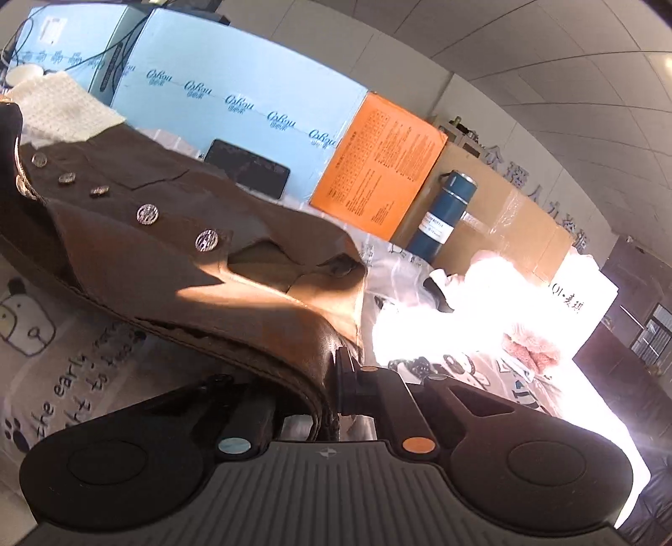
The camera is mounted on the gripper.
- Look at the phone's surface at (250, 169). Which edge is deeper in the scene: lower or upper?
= upper
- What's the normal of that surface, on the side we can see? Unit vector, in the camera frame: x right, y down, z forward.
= [0.45, -0.12, -0.88]
